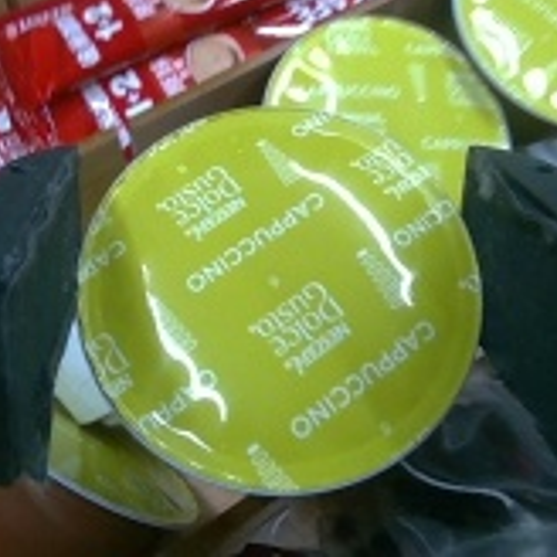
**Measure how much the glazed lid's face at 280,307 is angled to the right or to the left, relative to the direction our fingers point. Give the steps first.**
Normal (right, down, forward): x=0.06, y=-0.20, z=-0.98
Fingers: x=-0.09, y=-0.47, z=0.88
Result: 3° left

